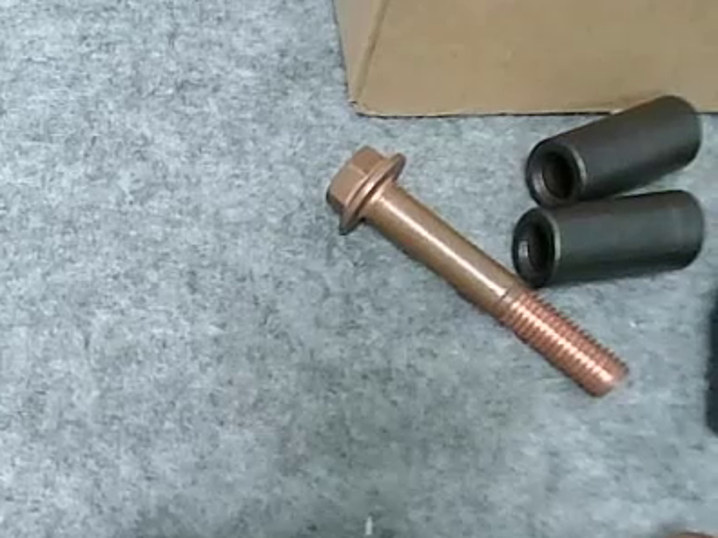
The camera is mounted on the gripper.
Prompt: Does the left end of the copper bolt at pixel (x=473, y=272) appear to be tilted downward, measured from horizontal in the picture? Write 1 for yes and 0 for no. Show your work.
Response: Ends: left (x=340, y=168); right (x=617, y=384)
Result: 0

